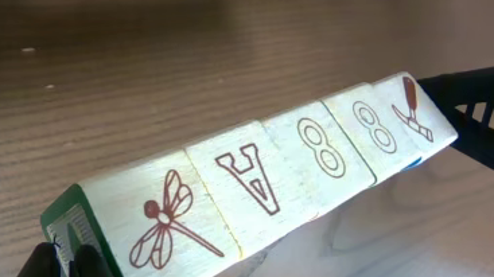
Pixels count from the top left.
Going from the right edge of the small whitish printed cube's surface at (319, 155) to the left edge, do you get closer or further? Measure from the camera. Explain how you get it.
Normal (right, down, forward): [0.60, -0.45, -0.66]
Result: Closer.

